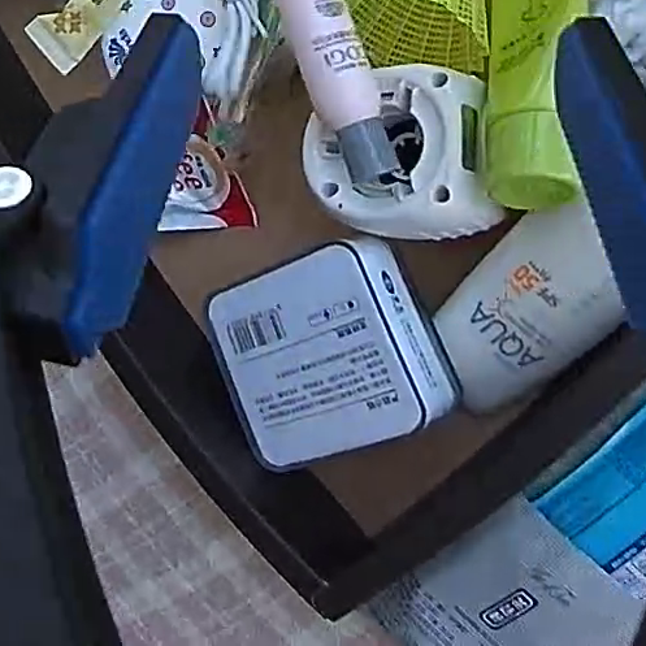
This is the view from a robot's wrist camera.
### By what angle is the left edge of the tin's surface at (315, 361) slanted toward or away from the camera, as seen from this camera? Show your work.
Normal (right, down, forward): x=-0.58, y=0.15, z=-0.80
Result: 37 degrees away

